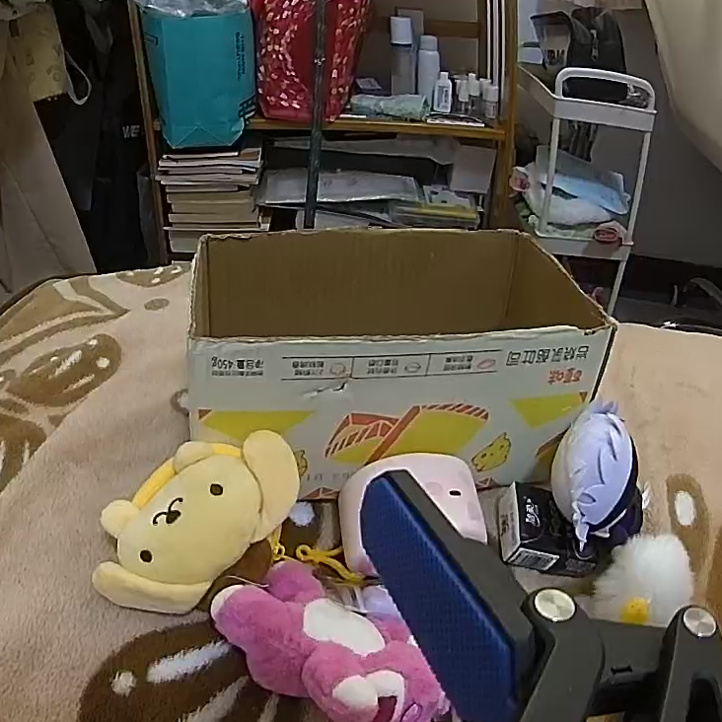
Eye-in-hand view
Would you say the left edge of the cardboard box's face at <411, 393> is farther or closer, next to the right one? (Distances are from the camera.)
closer

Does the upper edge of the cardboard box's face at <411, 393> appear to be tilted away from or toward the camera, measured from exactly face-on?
toward

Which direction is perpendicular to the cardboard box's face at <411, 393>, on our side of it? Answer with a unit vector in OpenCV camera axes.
[0.19, 0.58, -0.80]

